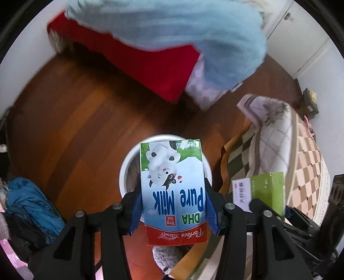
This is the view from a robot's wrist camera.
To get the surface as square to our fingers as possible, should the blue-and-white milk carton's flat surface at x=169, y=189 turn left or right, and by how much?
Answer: 0°.
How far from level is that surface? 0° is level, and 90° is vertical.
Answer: 11°.
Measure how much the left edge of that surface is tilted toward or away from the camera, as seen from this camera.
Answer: Away from the camera by 1°.
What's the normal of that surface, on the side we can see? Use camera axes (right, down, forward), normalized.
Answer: [0.00, -0.24, -0.97]
